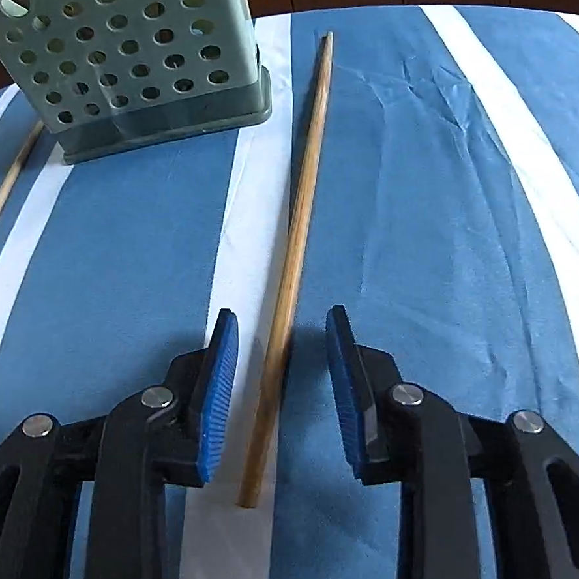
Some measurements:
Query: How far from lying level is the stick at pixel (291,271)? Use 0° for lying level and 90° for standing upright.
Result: 1 degree.
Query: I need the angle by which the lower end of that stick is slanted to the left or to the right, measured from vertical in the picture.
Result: 10 degrees left.
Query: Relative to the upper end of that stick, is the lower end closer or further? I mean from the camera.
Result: Closer.
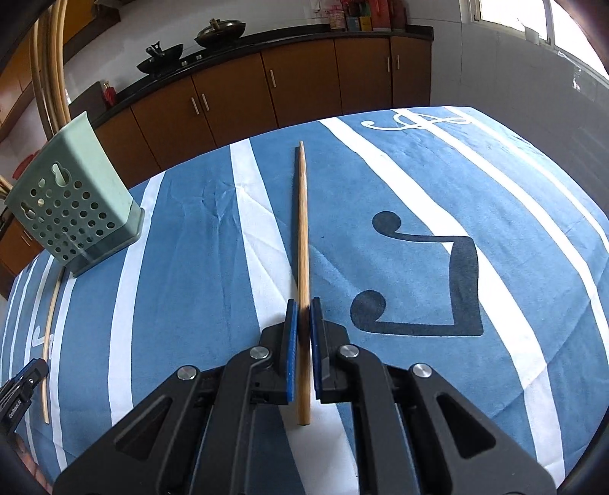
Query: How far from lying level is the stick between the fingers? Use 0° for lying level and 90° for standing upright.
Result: 1 degree.
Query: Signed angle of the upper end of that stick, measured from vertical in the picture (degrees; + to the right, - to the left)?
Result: 0
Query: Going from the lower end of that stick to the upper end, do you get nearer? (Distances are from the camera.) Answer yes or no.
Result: No.
